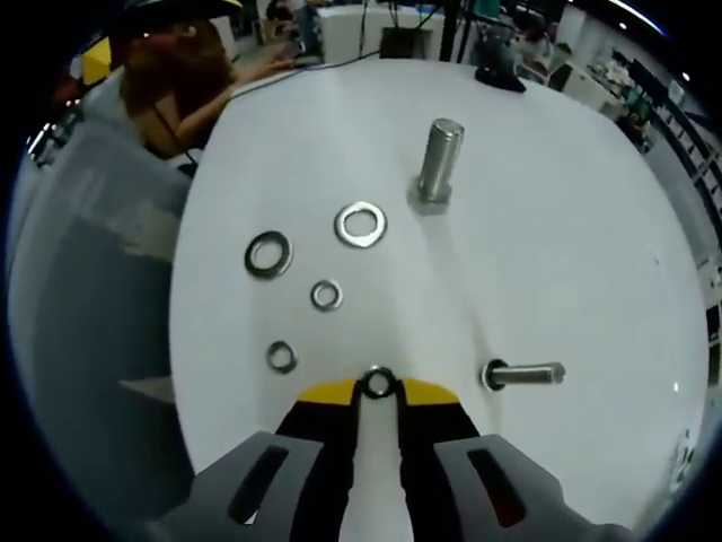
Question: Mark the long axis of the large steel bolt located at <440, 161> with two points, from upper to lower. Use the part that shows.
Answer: <448, 119> and <431, 204>

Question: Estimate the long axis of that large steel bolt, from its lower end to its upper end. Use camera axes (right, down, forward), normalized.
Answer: x=-0.09, y=-0.42, z=-0.90

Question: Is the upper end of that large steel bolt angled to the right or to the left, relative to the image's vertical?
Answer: right

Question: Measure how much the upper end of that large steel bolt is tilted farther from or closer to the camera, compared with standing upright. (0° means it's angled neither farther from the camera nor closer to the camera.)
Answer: farther by 1 degree

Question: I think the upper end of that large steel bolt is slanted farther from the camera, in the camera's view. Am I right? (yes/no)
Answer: no

